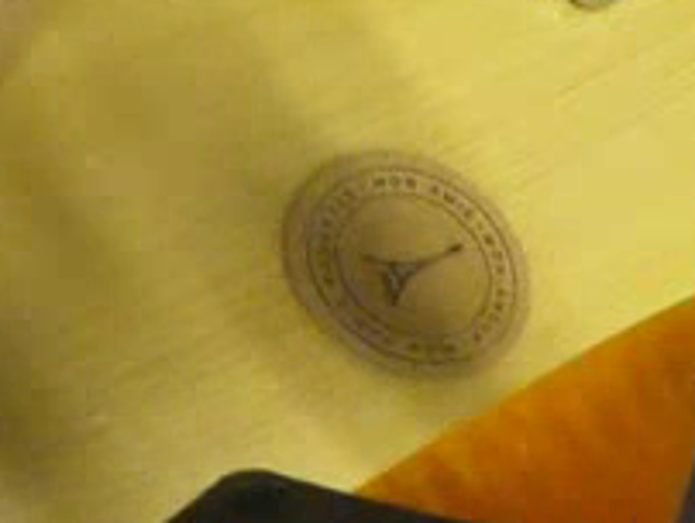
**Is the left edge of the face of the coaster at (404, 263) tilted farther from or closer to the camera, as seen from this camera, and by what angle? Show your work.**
Normal (right, down, forward): x=0.34, y=-0.21, z=-0.92
Result: 23° closer

